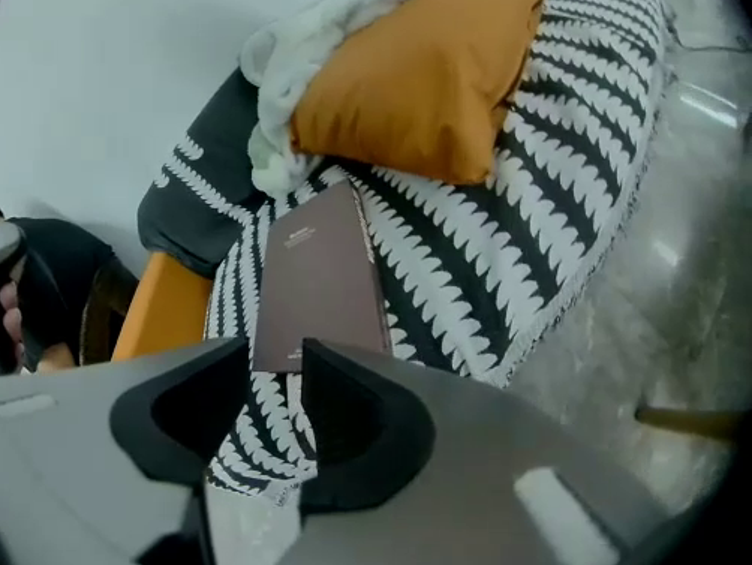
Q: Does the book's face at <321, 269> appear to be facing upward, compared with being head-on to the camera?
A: yep
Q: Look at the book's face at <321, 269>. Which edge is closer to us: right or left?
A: right
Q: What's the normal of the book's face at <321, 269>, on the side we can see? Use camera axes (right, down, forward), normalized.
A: [-0.41, -0.31, -0.86]
